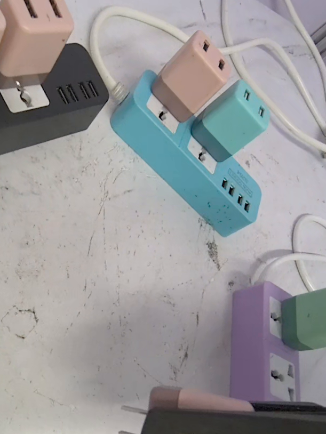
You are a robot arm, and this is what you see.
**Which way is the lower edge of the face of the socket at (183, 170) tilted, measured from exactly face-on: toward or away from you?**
away

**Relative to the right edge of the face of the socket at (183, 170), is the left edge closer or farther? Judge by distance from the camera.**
farther

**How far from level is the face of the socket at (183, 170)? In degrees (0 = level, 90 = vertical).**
88°

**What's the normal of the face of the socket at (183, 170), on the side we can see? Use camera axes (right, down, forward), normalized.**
x=-0.21, y=0.64, z=-0.73

